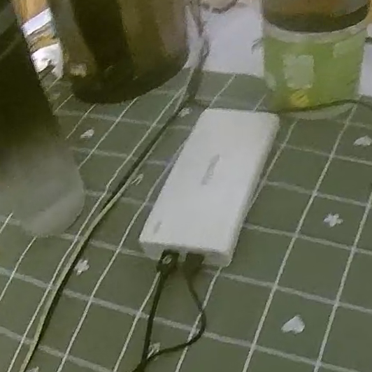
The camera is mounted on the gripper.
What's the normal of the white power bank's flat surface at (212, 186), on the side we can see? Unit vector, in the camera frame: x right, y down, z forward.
x=-0.20, y=-0.68, z=-0.71
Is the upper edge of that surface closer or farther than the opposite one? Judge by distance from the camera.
Farther
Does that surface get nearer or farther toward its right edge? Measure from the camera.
Nearer
